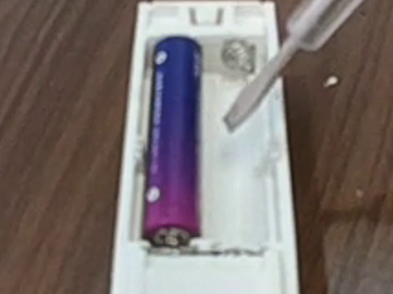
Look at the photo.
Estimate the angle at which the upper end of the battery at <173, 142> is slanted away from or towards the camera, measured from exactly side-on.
38 degrees away from the camera.
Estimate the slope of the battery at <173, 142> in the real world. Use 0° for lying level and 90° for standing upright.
0 degrees.
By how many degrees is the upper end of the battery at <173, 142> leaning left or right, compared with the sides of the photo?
2 degrees right.
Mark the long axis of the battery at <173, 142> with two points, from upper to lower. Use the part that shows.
<177, 38> and <170, 247>
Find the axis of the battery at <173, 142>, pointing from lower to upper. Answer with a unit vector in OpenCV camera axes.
x=0.00, y=-0.81, z=0.59
